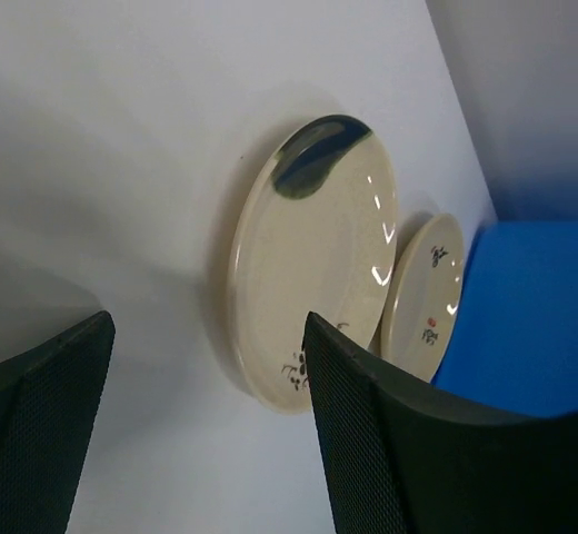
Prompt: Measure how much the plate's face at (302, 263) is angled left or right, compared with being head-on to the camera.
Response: Right by 56 degrees.

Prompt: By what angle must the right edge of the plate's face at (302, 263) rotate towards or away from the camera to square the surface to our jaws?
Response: Turn it towards the camera by 45 degrees.

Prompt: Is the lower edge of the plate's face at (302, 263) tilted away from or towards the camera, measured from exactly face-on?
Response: Away.

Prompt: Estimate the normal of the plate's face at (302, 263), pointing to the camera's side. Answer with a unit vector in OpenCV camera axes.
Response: x=0.80, y=0.18, z=-0.58

